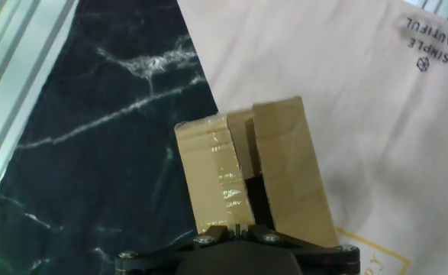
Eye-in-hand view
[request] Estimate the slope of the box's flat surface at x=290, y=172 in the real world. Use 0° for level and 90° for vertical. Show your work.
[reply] Normal (right, down, forward): [0.45, -0.12, -0.89]
Up: [-0.09, -0.01, -1.00]
Result: 32 deg
